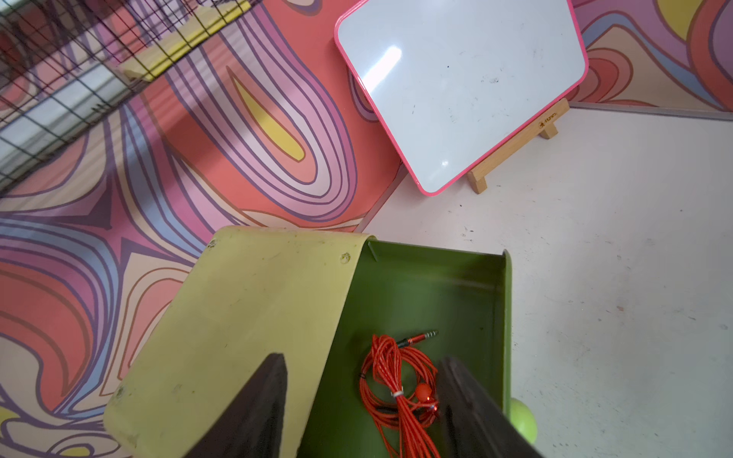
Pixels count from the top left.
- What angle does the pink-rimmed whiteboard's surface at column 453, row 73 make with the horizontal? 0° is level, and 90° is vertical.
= 58°.
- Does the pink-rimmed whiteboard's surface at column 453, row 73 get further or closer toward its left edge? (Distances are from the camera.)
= Closer.
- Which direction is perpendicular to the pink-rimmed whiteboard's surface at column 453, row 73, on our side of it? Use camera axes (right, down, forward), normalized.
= [0.17, 0.23, -0.96]
